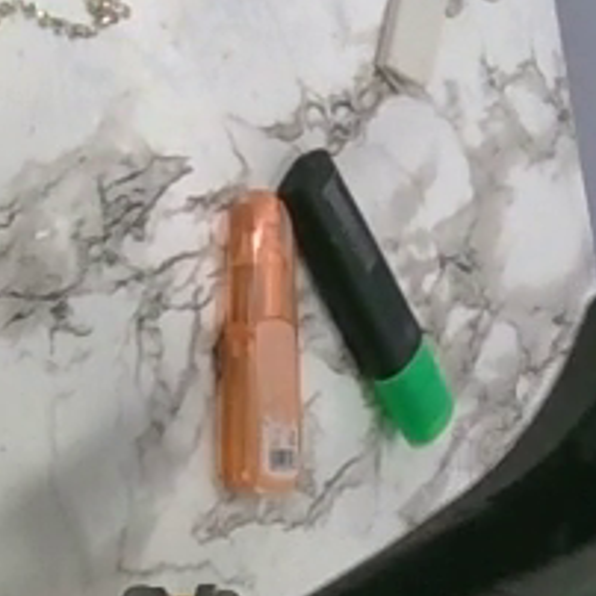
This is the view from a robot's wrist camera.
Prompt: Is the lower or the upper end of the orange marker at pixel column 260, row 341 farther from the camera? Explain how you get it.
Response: Ends: upper column 266, row 190; lower column 254, row 490
Axis, lower to upper (right, down, forward): (0.03, -0.98, 0.20)
Result: Upper

